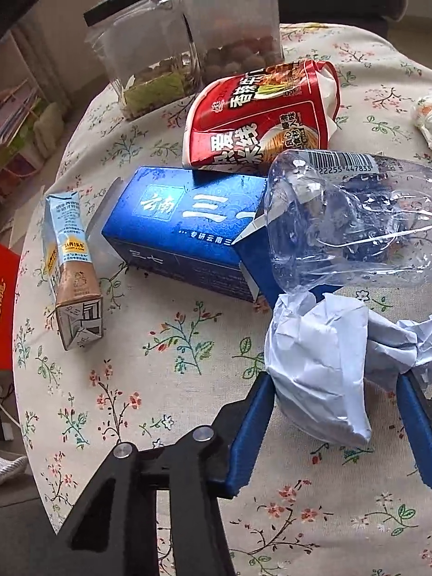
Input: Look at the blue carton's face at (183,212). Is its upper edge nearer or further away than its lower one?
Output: Further away.
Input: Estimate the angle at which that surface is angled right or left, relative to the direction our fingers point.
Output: 3° right.
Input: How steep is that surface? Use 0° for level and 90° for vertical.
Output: 1°.
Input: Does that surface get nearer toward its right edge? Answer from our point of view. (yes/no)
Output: Yes.
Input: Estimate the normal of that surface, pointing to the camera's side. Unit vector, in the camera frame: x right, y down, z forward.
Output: x=-0.34, y=-0.31, z=-0.89
